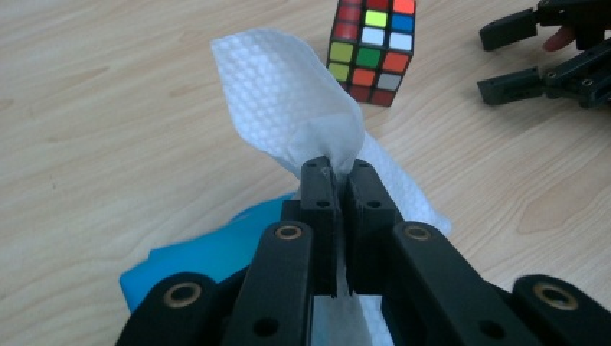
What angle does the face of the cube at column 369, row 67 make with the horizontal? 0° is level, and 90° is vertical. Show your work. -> Normal (right, down, forward): x=-0.18, y=0.86, z=-0.47
Up: x=0.04, y=-0.44, z=-0.89
Result: 88 degrees.
